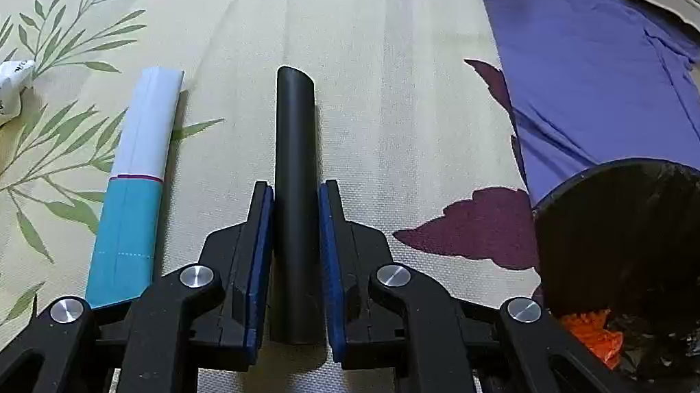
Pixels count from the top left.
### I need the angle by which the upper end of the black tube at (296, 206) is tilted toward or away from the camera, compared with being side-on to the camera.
27° away

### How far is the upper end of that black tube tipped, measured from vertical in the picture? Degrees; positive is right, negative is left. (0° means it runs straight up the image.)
-1

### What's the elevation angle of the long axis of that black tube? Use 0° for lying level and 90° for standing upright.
1°

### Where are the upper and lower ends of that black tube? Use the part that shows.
(294, 67) and (298, 344)

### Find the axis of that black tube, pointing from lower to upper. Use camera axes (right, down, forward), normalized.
[-0.08, -0.90, 0.43]

